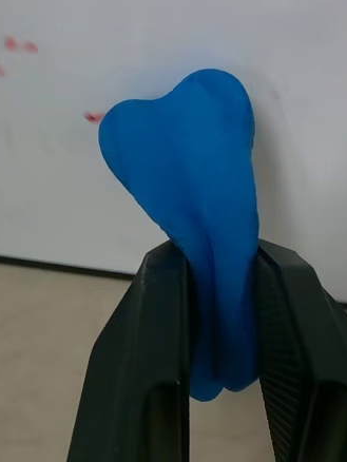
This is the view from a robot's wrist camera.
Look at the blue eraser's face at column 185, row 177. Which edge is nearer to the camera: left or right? right
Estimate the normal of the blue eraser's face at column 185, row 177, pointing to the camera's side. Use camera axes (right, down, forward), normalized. x=-0.25, y=-0.07, z=-0.97
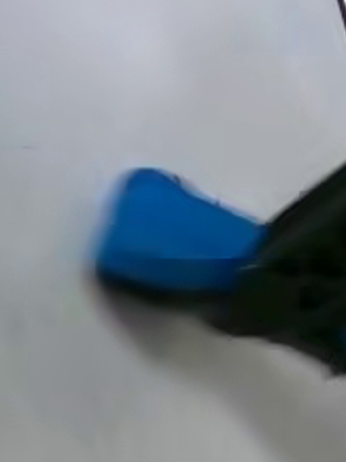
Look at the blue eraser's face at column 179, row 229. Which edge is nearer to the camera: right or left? left
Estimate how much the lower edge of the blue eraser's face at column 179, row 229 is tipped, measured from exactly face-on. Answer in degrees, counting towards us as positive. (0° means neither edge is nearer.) 45
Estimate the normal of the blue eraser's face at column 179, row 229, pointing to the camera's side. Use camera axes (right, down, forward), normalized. x=0.13, y=-0.70, z=-0.70
